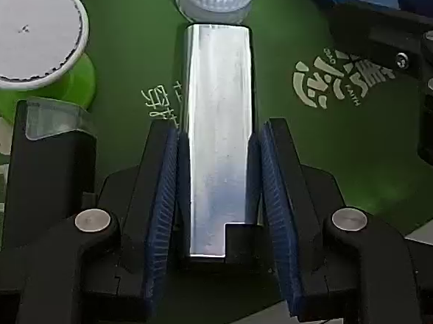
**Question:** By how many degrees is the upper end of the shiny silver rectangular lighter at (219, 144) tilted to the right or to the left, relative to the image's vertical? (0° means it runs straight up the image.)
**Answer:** 0°

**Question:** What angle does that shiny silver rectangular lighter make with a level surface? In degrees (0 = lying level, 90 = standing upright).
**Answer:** 1°

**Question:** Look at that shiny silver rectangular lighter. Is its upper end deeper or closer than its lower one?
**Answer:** deeper

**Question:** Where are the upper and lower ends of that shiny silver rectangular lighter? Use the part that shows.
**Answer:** (219, 24) and (219, 263)

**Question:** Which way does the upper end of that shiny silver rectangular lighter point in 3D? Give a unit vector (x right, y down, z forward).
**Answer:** [0.00, -0.94, 0.35]

